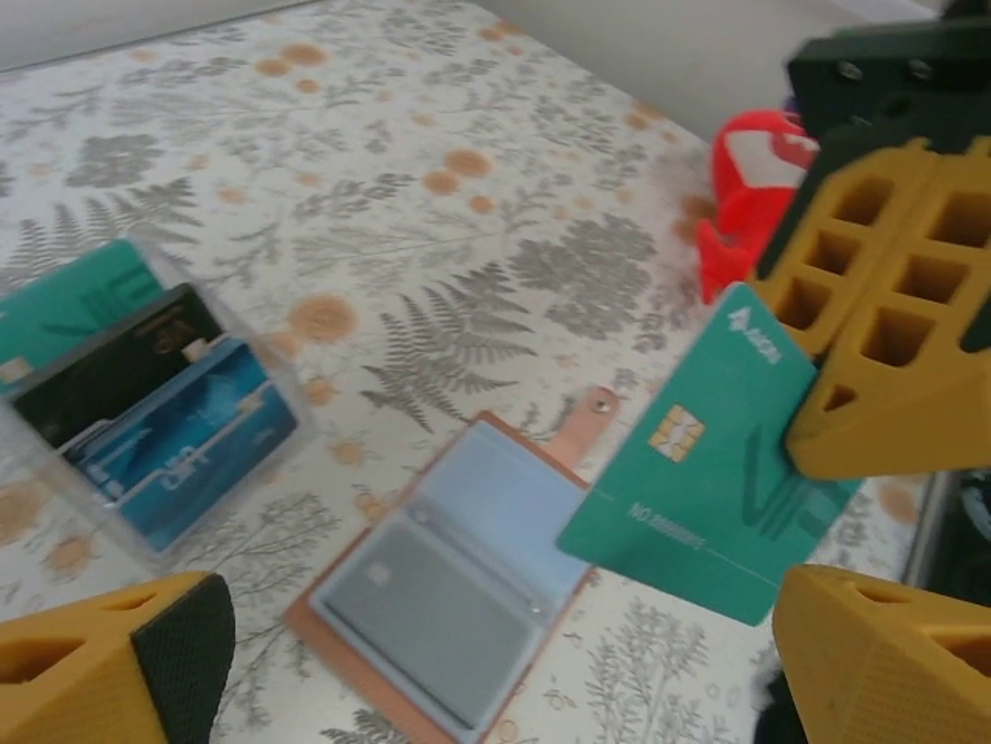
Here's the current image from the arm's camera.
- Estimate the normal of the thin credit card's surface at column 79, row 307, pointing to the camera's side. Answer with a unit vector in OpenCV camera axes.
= x=0.74, y=-0.05, z=-0.67
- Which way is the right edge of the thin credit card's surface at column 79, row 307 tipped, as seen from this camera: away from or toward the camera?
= away
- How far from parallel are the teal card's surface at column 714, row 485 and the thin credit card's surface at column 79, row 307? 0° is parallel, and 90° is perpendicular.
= 30°
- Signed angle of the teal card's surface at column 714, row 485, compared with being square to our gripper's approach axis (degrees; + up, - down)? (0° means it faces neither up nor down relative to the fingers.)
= 0
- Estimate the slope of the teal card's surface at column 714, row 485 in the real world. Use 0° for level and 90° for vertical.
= 59°
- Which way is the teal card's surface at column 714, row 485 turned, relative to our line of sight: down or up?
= down
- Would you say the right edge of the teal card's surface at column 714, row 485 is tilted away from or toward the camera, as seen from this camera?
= away
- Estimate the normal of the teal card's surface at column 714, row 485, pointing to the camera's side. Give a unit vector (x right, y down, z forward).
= x=0.47, y=0.36, z=-0.80
